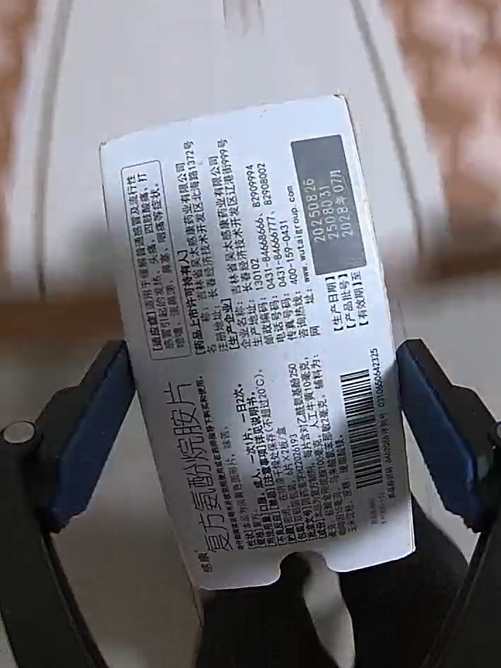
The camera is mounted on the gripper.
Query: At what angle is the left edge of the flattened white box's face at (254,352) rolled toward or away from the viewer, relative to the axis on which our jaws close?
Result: 0 degrees
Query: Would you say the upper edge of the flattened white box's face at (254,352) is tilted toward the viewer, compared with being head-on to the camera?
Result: Yes
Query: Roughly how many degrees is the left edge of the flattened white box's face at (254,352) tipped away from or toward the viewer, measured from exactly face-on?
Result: Away by 1 degree
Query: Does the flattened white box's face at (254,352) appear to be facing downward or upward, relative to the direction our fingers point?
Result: Up
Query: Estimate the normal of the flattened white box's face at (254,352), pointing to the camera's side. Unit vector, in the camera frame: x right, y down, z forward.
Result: (-0.03, 0.16, -0.99)
